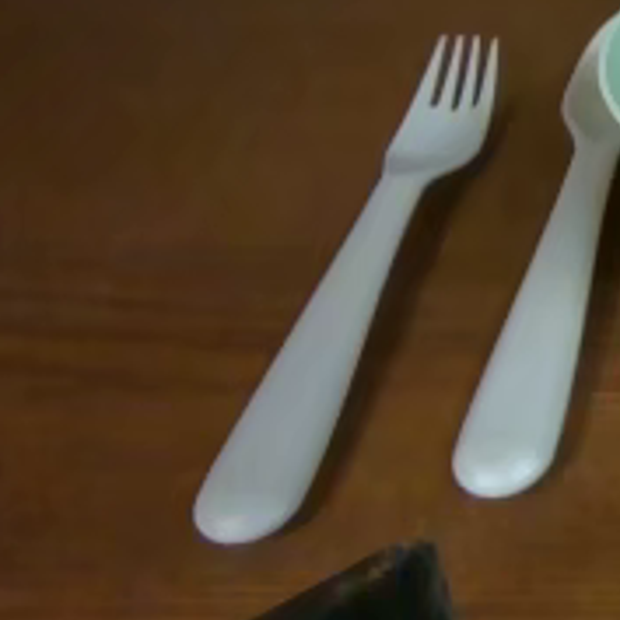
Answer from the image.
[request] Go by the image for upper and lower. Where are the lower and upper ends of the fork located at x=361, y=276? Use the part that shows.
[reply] x=224, y=543 and x=483, y=38
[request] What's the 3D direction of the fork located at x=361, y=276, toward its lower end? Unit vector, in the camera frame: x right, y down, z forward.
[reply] x=-0.34, y=0.77, z=-0.54
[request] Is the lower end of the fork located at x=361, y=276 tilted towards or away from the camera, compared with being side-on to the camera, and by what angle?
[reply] 37 degrees towards the camera
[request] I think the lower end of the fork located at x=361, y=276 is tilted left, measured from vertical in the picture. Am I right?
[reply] Yes
